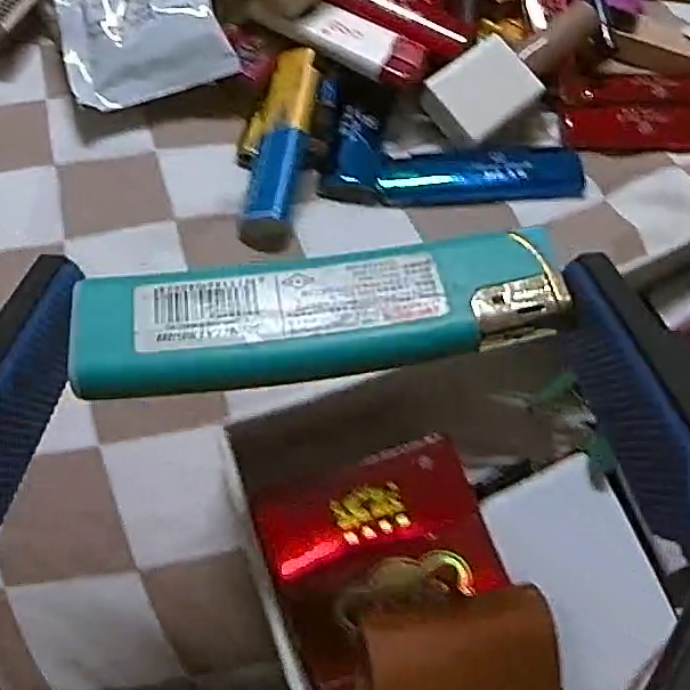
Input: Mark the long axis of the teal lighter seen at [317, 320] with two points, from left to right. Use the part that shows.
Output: [66, 350] and [565, 269]
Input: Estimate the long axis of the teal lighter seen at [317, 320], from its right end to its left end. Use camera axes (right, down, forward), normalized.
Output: x=-0.97, y=0.18, z=-0.14
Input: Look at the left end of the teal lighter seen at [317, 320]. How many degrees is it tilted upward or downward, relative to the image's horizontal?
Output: Down by 9 deg.
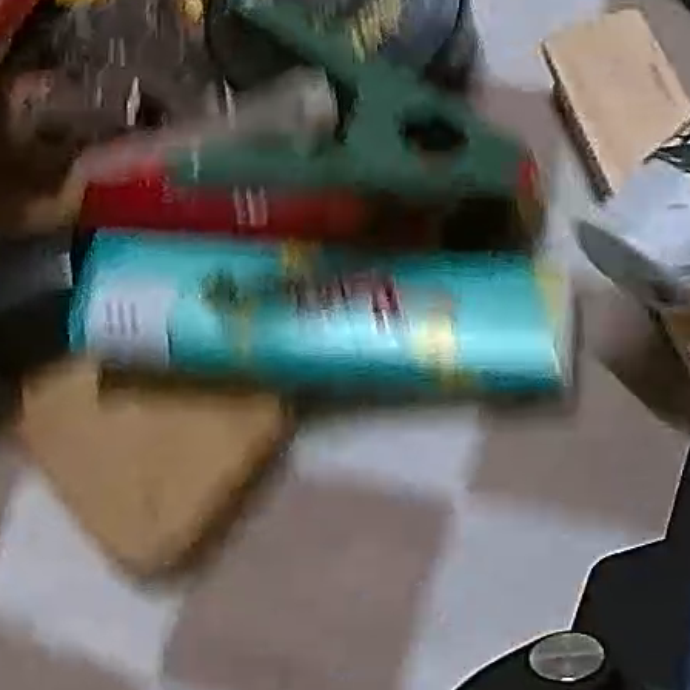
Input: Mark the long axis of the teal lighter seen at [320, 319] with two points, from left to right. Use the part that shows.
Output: [71, 292] and [573, 339]
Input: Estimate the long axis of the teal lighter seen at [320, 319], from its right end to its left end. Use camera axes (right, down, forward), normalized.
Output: x=-0.96, y=-0.08, z=0.27
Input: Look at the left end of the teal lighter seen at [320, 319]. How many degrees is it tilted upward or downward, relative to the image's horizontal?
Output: Up by 5 deg.
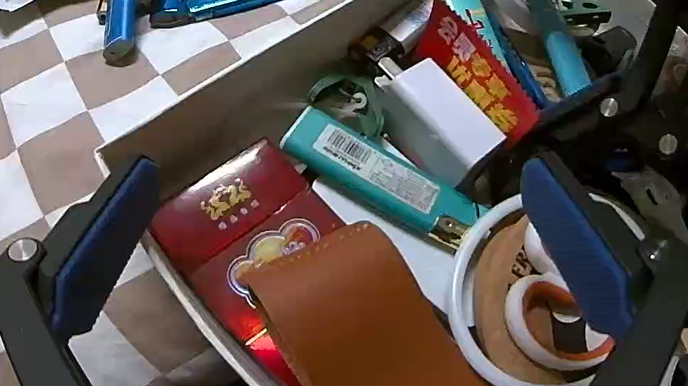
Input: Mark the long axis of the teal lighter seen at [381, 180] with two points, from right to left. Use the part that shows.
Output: [470, 235] and [293, 121]
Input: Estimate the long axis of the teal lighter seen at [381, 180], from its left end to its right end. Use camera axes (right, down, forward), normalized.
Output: x=0.83, y=0.56, z=-0.01
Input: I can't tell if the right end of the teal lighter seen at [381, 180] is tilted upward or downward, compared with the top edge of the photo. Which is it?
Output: Down.
